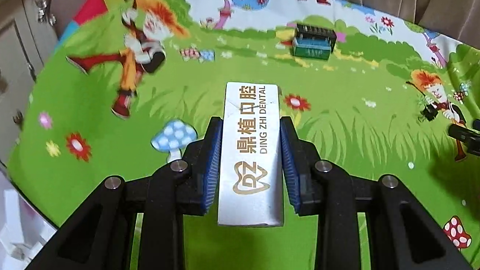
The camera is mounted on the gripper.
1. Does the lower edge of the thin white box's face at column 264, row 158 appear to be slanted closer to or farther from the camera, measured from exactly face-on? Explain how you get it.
Normal (right, down, forward): x=-0.02, y=-0.38, z=-0.92
Result: closer
